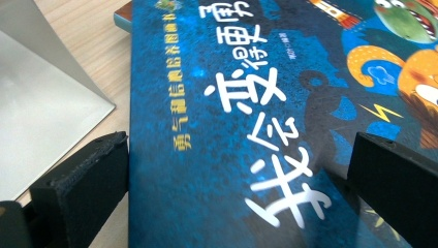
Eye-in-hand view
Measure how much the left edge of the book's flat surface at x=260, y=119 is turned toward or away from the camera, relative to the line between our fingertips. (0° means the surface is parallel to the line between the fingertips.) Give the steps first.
Normal (right, down, forward): (0.10, -0.48, -0.87)
Line between the fingertips: (1.00, 0.00, 0.00)
Result: toward by 6 deg

